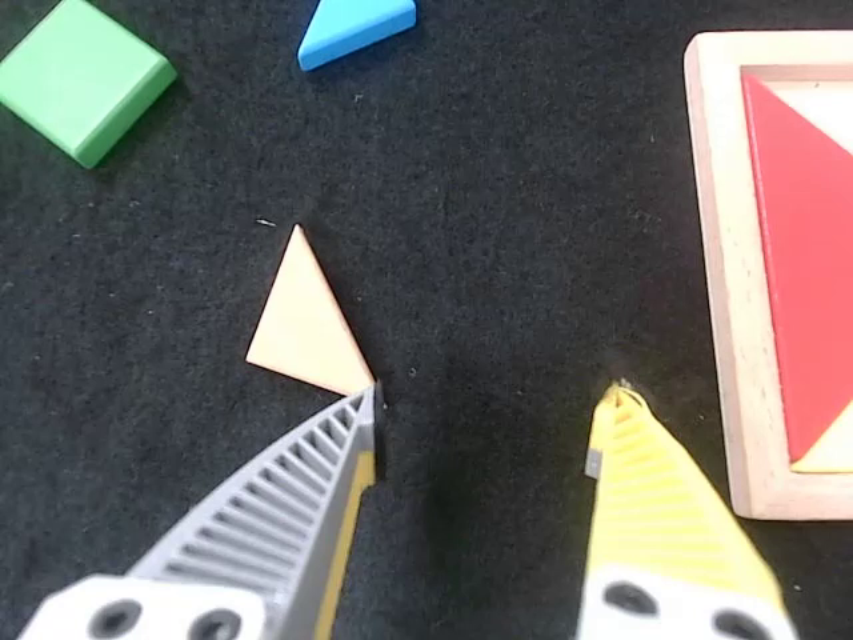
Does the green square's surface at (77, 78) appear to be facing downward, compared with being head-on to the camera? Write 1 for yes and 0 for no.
0
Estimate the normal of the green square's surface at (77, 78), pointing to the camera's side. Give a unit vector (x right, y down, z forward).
(0.01, -0.18, -0.98)
